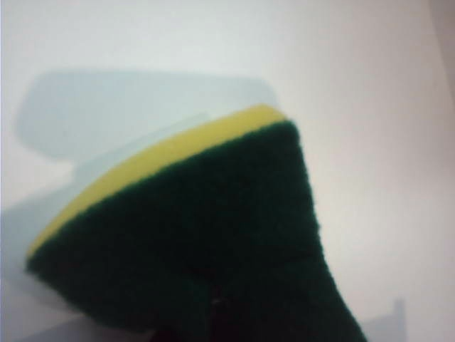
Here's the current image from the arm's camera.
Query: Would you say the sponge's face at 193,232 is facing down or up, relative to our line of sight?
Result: down
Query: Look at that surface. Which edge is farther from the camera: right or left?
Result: right
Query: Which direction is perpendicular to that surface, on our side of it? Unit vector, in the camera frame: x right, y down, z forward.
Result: (0.29, 0.07, -0.95)
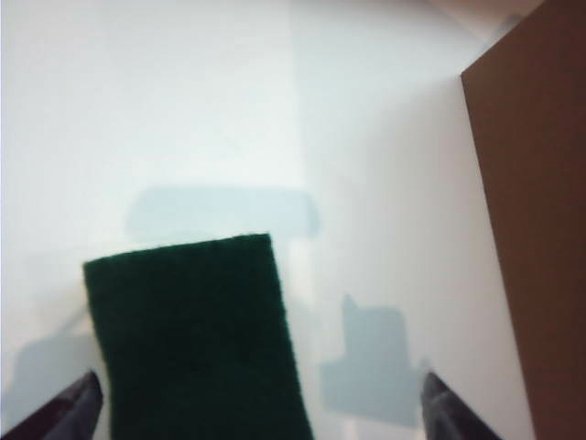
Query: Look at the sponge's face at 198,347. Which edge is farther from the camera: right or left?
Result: right
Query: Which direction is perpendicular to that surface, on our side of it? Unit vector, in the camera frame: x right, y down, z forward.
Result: (0.38, -0.25, -0.89)
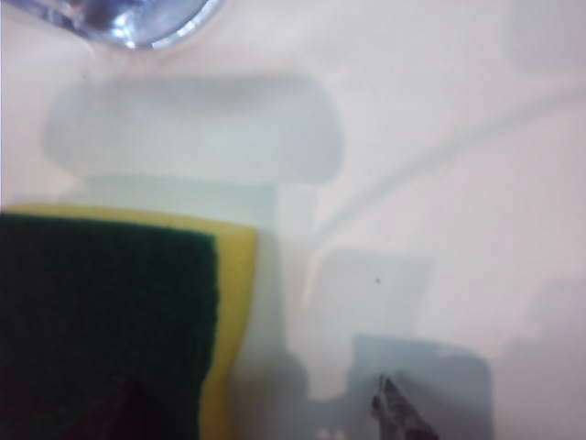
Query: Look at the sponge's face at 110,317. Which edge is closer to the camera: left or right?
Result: right
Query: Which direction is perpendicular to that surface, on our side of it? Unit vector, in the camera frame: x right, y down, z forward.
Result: (-0.23, 0.12, -0.96)
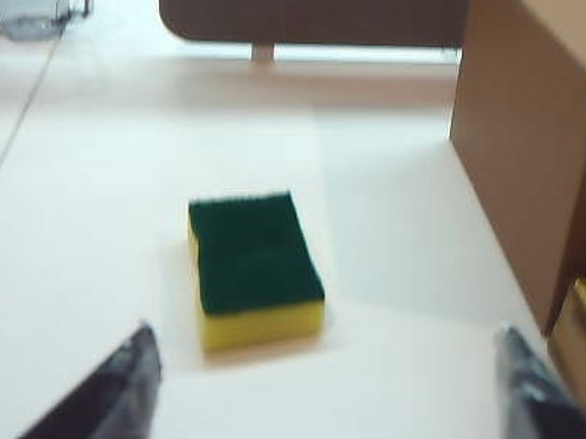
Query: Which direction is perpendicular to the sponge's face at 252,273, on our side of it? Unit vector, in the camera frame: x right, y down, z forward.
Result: (0.07, -0.79, -0.61)
